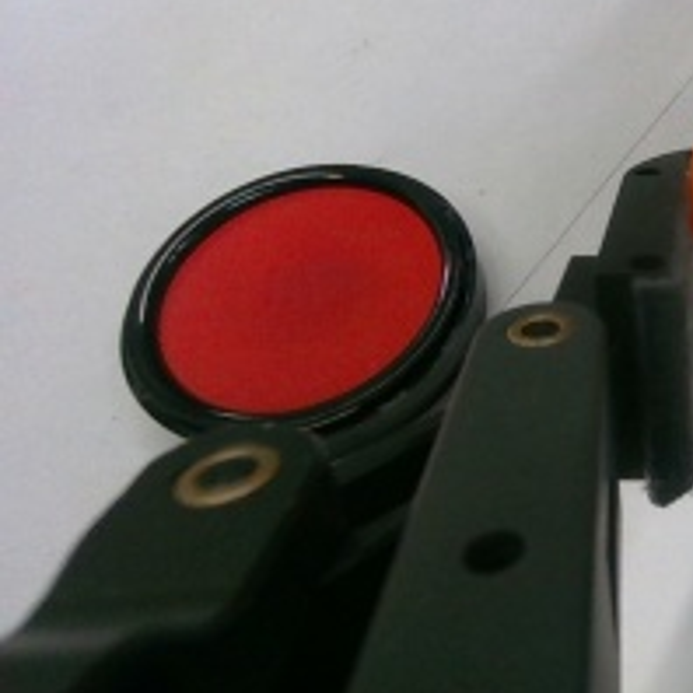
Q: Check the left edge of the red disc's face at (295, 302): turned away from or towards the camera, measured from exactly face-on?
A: Away.
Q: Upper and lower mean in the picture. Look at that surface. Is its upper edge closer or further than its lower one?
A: Further.
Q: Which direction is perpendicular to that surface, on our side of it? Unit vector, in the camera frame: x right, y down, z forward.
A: [-0.34, -0.49, -0.80]
